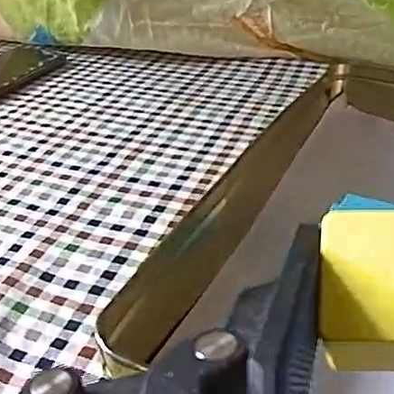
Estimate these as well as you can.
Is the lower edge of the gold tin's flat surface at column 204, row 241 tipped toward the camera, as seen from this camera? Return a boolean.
False
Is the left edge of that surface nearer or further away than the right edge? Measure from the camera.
Nearer
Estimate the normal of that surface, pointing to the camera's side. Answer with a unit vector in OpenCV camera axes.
x=0.89, y=0.20, z=-0.41
